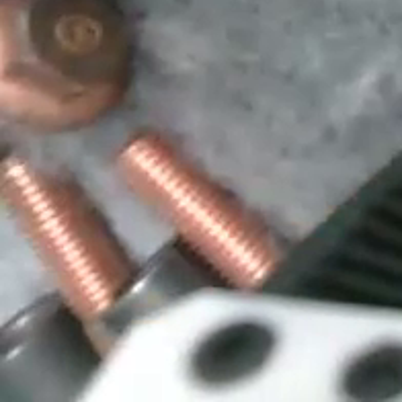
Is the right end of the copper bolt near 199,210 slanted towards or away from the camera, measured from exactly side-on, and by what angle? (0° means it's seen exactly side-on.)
1° towards the camera
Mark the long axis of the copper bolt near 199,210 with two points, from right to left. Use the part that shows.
269,275 and 127,143
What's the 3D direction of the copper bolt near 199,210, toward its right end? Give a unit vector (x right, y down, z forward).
x=0.71, y=0.70, z=-0.01
